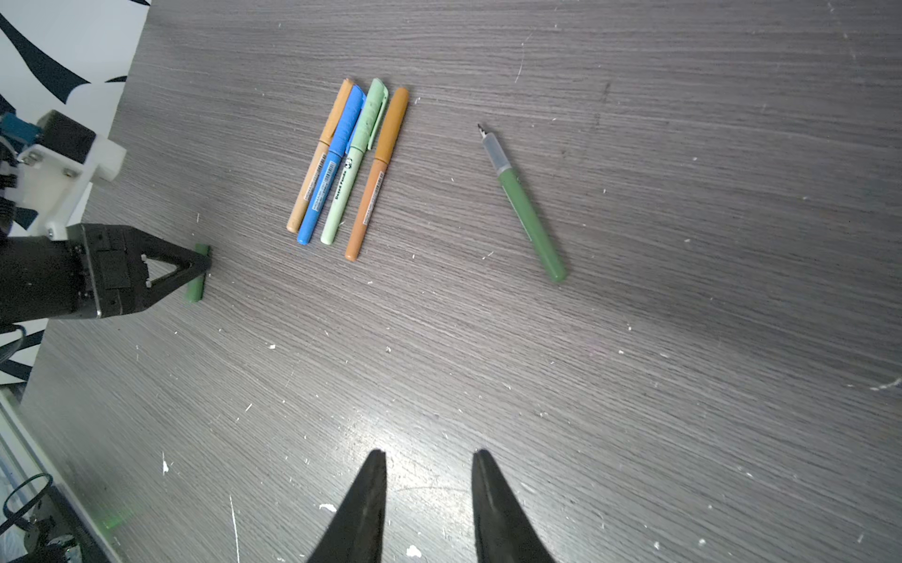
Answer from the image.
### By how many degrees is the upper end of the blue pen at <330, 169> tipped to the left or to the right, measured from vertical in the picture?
21 degrees to the right

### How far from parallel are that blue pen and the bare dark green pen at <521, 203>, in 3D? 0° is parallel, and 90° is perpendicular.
50 degrees

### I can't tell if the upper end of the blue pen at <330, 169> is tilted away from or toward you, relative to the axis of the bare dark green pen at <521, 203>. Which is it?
Toward me

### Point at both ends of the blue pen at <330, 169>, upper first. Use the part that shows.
<361, 88> and <301, 244>

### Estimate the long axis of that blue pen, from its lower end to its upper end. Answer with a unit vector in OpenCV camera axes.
x=0.40, y=-0.92, z=-0.03

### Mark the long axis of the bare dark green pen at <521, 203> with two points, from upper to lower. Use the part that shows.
<479, 122> and <561, 281>

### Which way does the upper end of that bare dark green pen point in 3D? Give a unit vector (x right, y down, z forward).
x=-0.40, y=-0.89, z=0.23

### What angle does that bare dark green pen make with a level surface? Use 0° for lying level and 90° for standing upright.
1 degree

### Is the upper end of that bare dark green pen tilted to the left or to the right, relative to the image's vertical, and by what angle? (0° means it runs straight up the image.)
27 degrees to the left

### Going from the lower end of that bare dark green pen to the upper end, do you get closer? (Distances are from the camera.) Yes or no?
No

